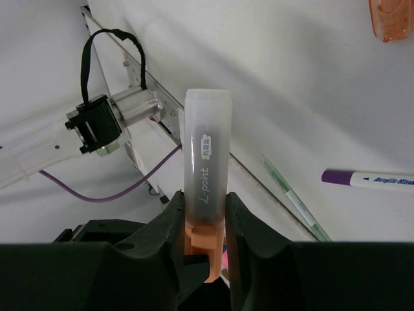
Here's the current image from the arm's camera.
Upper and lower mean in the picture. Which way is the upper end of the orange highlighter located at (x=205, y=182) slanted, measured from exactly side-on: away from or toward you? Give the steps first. Ends: upper (x=207, y=89); lower (x=203, y=282)
Axis, lower to upper (right, down, forward): x=0.03, y=-0.97, z=-0.24
Result: Toward me.
